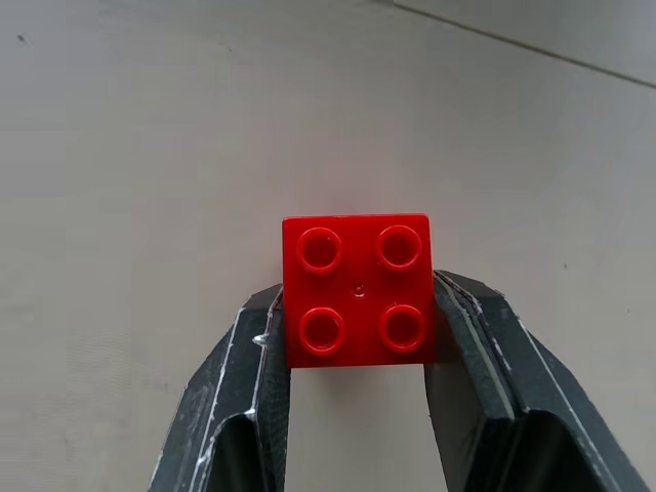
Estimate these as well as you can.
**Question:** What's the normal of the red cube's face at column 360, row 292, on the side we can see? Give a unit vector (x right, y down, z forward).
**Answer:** x=-0.01, y=-0.10, z=-0.99

